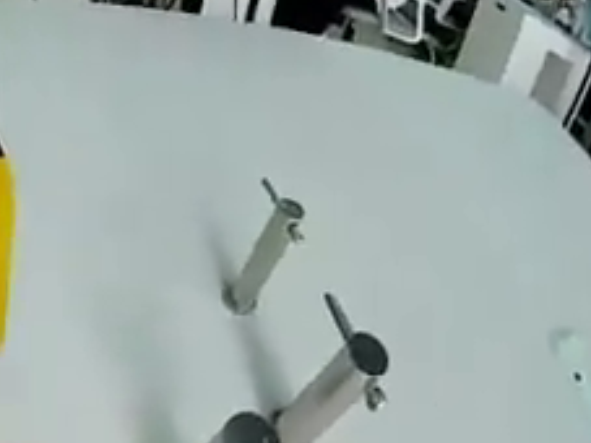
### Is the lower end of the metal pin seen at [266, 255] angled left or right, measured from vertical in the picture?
Left

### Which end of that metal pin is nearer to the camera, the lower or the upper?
The upper end

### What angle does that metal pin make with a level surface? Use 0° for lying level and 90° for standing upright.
89 degrees

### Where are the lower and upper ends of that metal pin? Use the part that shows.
[233, 310] and [297, 198]

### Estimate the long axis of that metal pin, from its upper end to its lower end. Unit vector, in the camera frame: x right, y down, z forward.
(-0.43, 0.73, 0.53)

